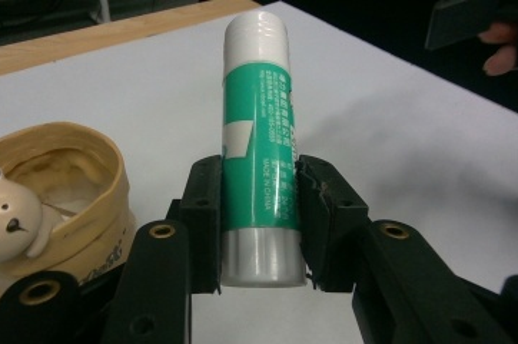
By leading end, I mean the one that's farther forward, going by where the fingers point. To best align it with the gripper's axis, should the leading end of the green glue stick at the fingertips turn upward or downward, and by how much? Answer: turn it down by 54°
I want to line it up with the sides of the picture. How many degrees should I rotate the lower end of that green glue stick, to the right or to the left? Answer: turn it left by 1°
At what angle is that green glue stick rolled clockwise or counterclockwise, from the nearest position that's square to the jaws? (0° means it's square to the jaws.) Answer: 0°
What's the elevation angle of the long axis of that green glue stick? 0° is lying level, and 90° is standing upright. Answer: 24°
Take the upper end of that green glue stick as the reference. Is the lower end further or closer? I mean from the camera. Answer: closer
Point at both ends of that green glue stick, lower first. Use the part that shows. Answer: (263, 286) and (256, 11)
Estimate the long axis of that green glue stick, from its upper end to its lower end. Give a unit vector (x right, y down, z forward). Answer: [0.02, 0.95, -0.31]
